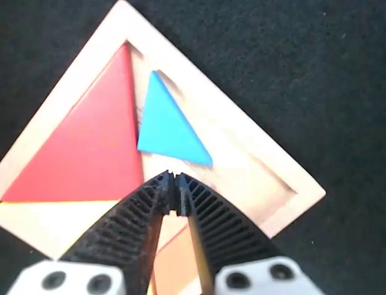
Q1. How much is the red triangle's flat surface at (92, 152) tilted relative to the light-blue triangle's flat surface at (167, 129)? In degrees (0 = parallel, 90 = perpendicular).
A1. 0°

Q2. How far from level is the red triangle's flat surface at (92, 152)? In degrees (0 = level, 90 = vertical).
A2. 1°

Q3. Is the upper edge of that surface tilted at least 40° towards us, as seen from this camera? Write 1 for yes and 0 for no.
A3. 0

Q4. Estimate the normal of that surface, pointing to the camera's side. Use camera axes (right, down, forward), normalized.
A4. [0.02, 0.37, -0.93]

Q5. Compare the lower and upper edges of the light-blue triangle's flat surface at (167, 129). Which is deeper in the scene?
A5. The lower edge

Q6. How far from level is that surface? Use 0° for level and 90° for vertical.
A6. 1°

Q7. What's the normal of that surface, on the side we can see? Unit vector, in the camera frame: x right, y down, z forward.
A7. [0.01, 0.36, -0.93]

